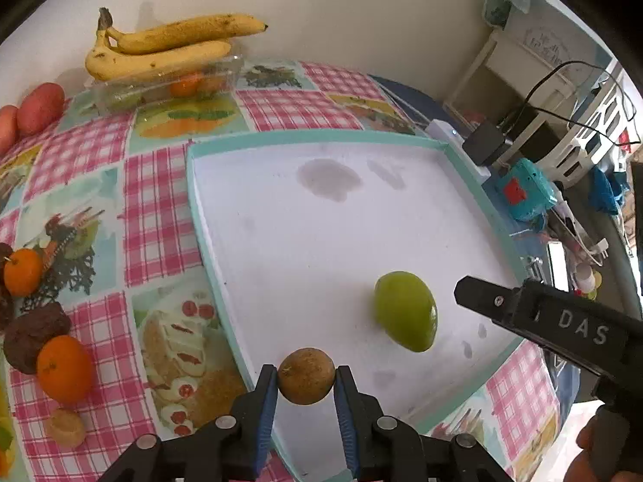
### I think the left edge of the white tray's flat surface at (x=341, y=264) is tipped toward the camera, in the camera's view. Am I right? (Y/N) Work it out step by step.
Normal (right, down, forward): [0.31, -0.50, -0.81]
Result: Y

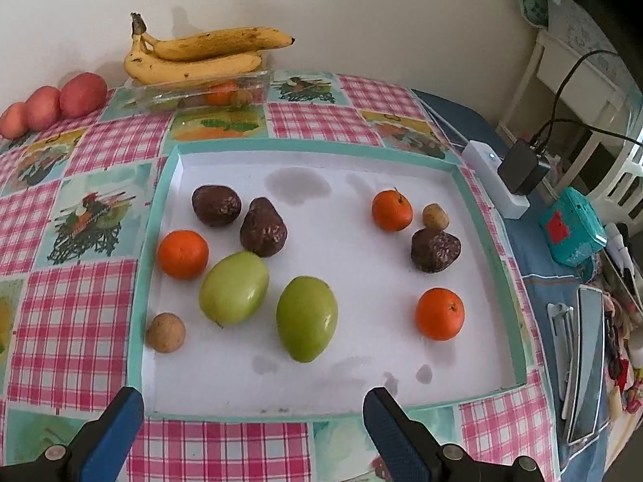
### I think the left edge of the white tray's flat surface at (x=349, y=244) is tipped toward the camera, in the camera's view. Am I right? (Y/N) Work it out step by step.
Normal (right, down, forward): [0.19, -0.56, -0.81]
Result: Y

